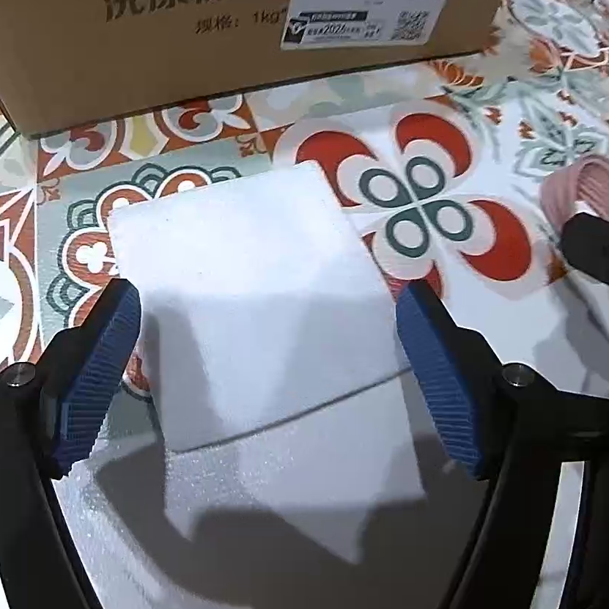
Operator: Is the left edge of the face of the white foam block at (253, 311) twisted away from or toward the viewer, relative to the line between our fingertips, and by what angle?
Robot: 1 deg toward
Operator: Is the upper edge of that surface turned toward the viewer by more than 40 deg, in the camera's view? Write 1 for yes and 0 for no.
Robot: 0
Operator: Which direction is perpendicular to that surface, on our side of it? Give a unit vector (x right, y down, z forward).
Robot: x=0.10, y=-0.33, z=-0.94
